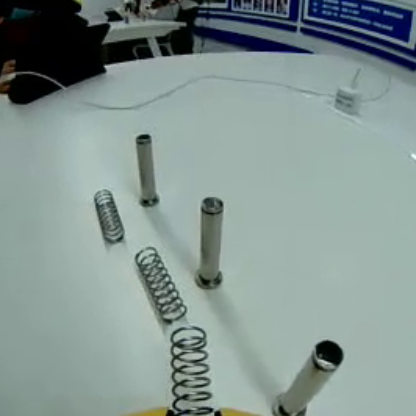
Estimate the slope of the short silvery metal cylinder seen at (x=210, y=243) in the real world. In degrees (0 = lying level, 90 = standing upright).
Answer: 89°
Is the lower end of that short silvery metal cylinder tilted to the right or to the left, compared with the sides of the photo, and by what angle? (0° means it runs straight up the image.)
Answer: left by 2°
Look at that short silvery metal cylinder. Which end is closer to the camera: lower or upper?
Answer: upper
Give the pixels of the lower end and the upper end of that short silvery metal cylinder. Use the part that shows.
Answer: (x=209, y=288) and (x=212, y=197)
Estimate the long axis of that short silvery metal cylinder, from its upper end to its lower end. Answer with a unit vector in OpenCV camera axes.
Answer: x=-0.02, y=0.80, z=0.60
